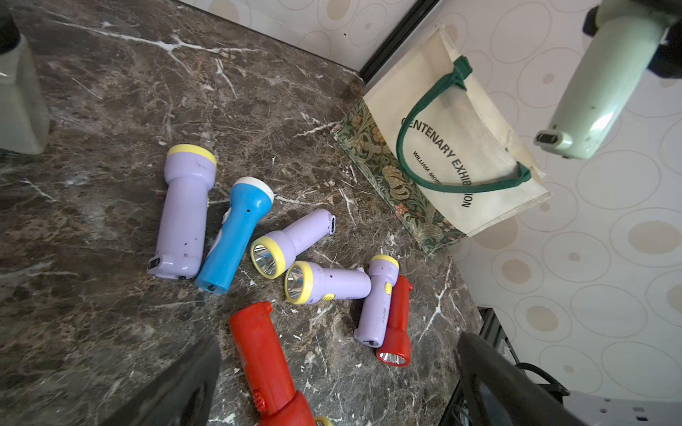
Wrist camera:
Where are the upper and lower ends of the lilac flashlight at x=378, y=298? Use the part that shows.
x=385, y=255 and x=369, y=346

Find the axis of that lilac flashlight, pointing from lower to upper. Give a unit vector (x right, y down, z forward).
x=0.27, y=-0.73, z=0.63

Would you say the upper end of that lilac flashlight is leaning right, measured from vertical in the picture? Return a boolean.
True

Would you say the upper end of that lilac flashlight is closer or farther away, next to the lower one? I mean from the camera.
Farther away

